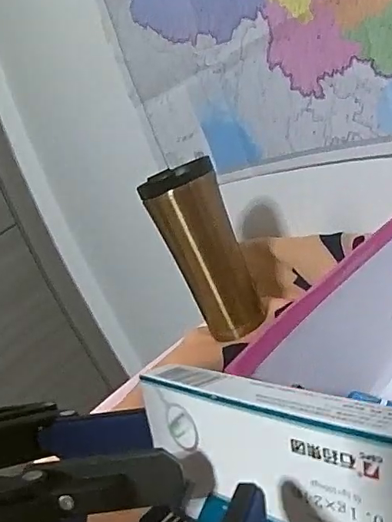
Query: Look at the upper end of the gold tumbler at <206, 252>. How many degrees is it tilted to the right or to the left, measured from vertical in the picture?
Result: left by 25°
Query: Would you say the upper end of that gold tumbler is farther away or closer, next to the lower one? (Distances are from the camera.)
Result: closer
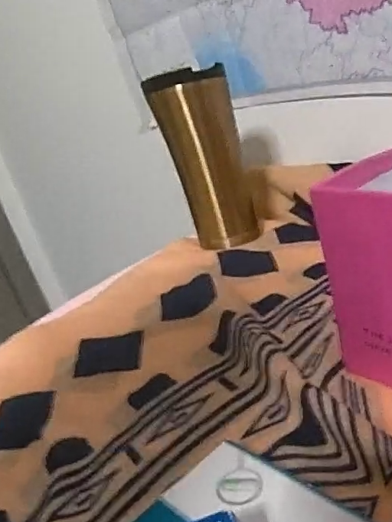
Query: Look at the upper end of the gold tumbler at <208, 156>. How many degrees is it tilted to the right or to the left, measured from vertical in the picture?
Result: left by 15°
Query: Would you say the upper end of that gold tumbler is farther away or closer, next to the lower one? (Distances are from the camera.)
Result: closer
